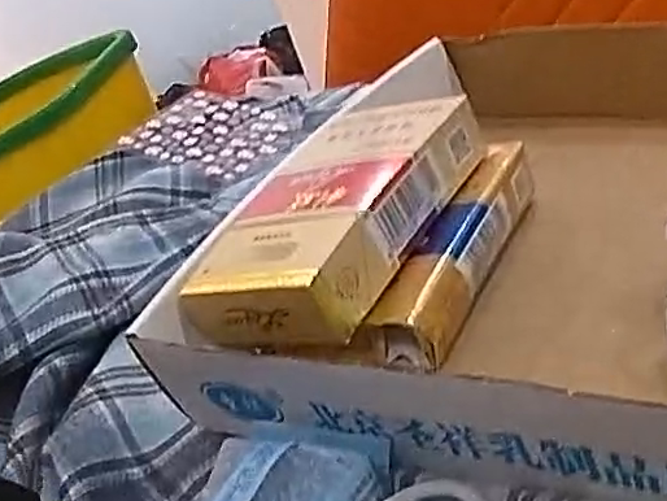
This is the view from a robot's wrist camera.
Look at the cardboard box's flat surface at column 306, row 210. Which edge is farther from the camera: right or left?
Left.
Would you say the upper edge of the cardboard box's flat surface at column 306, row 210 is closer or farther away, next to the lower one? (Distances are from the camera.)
Farther away.
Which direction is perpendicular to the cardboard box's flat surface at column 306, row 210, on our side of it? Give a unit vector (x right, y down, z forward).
[-0.46, -0.75, -0.48]
